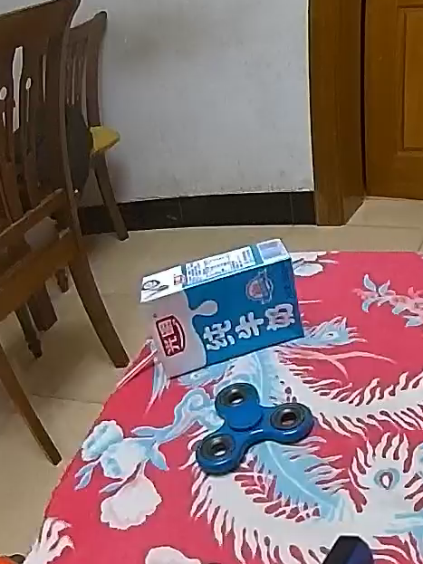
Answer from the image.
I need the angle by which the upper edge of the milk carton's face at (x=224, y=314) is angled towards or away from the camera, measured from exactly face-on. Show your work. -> Normal (right, down, forward): x=0.09, y=0.40, z=-0.91
Result: Towards by 27 degrees.
